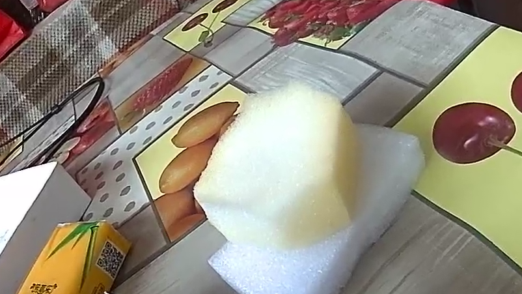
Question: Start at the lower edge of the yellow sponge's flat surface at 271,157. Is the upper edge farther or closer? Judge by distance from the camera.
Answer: Farther.

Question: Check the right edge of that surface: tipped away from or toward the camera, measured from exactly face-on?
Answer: Toward.

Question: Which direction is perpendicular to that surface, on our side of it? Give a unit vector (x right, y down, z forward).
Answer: x=-0.46, y=-0.63, z=-0.63

